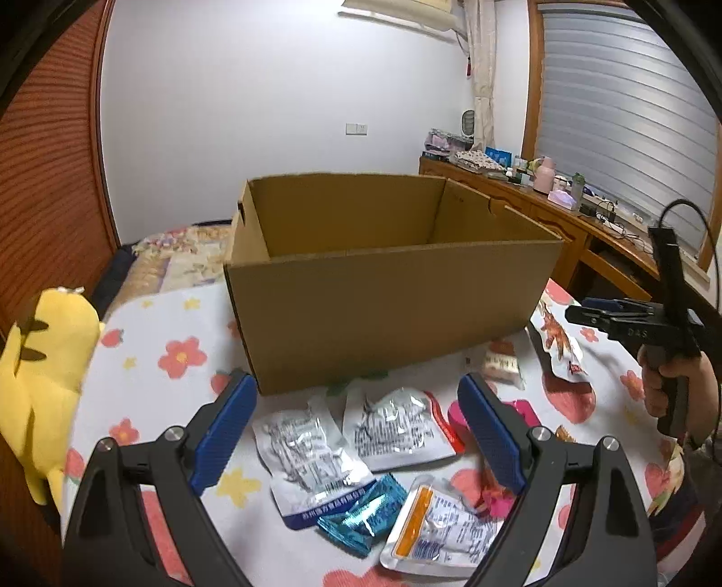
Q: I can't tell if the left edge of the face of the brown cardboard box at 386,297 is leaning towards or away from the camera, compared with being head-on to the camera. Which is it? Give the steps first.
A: Normal (right, down, forward): [0.32, 0.60, -0.74]
Result: towards
